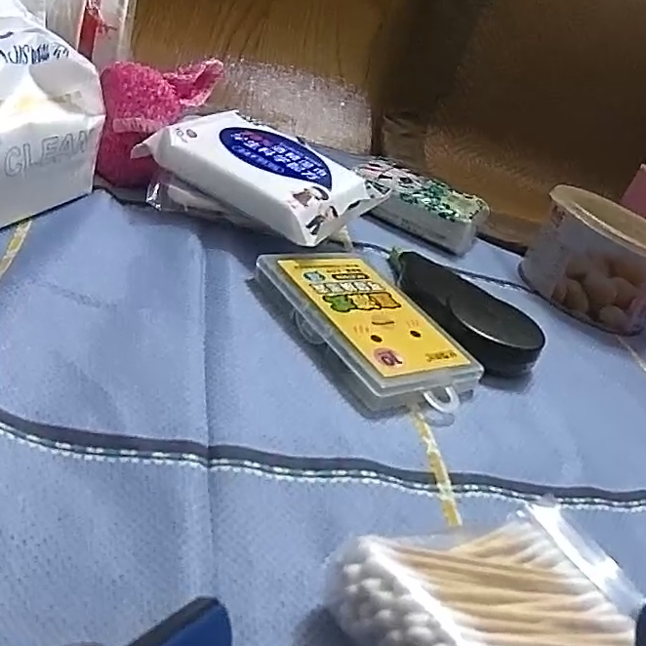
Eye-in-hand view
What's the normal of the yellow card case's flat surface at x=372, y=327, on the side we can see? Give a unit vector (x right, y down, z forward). x=0.29, y=-0.81, z=-0.50
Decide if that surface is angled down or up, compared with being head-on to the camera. up
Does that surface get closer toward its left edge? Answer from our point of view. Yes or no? yes
